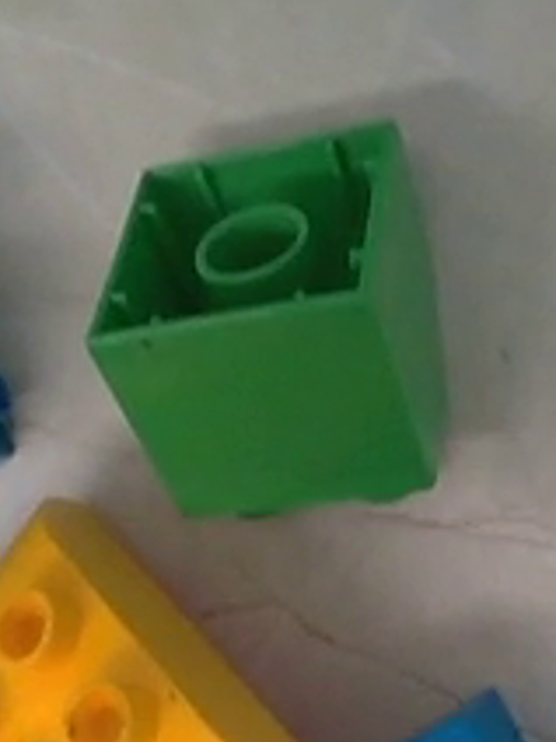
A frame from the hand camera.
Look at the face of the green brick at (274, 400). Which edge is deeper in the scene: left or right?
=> left
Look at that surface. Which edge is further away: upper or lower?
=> lower
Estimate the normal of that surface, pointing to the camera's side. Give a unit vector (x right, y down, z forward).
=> [-0.13, 0.66, -0.74]
